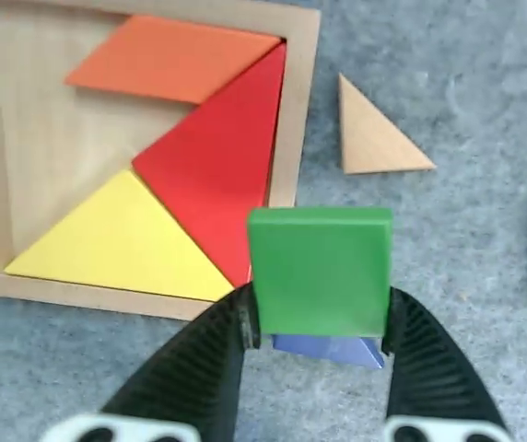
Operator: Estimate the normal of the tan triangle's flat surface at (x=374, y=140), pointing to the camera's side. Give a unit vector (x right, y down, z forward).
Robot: (-0.08, 0.23, -0.97)
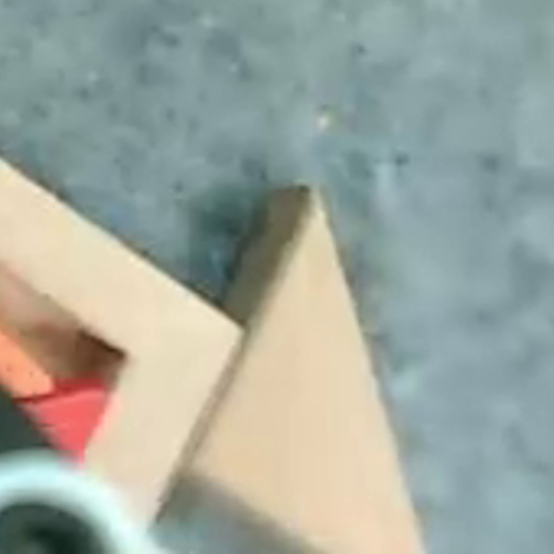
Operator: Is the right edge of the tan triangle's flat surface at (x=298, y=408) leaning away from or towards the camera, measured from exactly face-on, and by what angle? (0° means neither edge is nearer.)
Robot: away from the camera by 33 degrees
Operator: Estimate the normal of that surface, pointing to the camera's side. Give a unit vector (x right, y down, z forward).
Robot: (0.53, -0.01, -0.85)
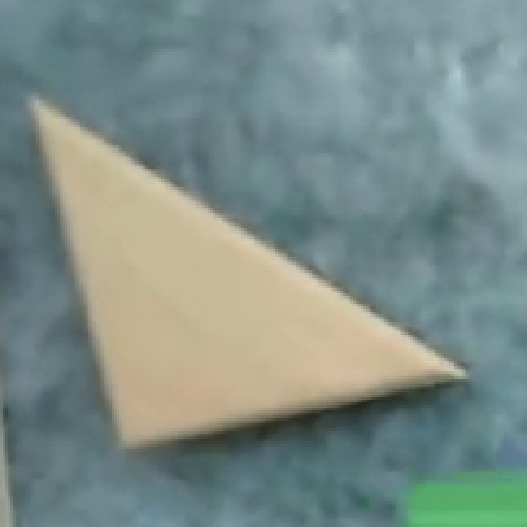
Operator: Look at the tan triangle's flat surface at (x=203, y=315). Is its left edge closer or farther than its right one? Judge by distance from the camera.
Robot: farther
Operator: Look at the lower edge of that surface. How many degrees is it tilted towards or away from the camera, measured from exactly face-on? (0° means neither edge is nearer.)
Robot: towards the camera by 2 degrees
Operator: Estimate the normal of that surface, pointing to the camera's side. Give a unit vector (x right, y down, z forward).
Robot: (-0.21, -0.08, -0.98)
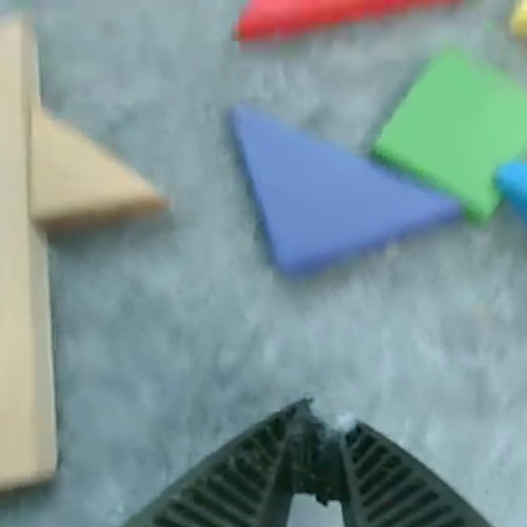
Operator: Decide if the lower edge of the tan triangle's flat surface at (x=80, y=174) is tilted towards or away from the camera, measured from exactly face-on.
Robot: towards the camera
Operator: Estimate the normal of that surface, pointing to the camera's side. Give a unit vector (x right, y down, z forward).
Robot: (-0.18, -0.32, -0.93)
